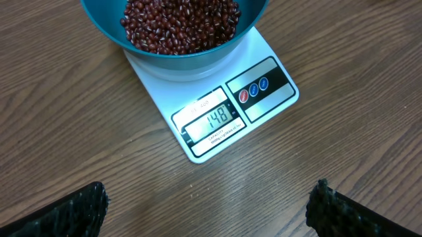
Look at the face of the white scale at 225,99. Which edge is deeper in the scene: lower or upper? the upper edge
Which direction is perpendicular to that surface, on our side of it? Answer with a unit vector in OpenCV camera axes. (0.07, -0.14, -0.99)
